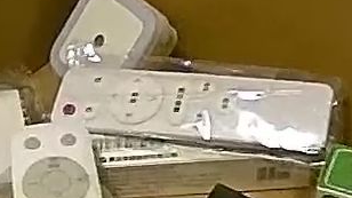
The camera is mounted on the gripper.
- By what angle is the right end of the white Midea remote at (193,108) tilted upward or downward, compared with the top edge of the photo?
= down by 7 degrees
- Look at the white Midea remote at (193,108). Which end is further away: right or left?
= left
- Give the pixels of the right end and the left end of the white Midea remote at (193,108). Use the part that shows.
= (332,126) and (54,93)
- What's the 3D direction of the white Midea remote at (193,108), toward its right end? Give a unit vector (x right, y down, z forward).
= x=0.96, y=0.11, z=-0.28
